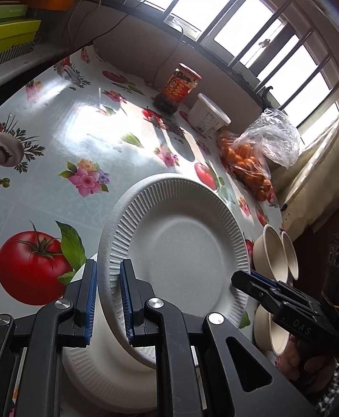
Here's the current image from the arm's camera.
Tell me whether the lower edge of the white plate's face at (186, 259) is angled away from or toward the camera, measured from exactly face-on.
Toward.
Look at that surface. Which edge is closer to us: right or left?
Left.
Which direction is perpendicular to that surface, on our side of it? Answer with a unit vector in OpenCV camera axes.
x=0.59, y=-0.38, z=-0.71
